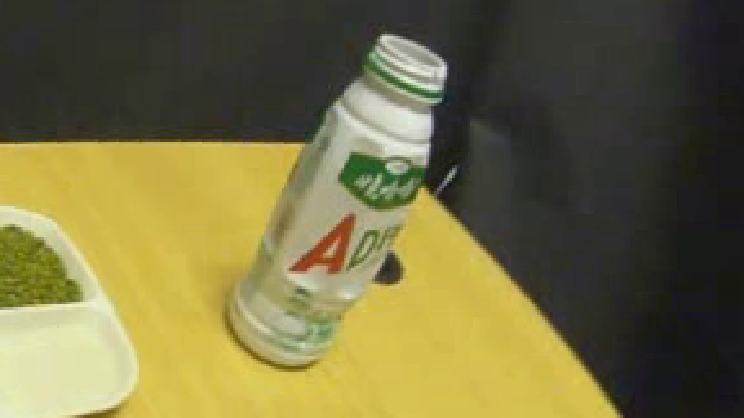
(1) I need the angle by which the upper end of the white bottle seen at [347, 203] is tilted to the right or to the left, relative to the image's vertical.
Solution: to the right by 27 degrees
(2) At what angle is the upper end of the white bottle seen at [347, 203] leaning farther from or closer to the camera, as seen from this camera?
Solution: closer to the camera by 22 degrees
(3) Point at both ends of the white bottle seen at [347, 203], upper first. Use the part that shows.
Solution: [419, 44] and [258, 358]
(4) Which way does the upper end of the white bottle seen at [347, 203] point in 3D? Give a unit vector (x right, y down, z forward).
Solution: (0.44, -0.83, -0.35)
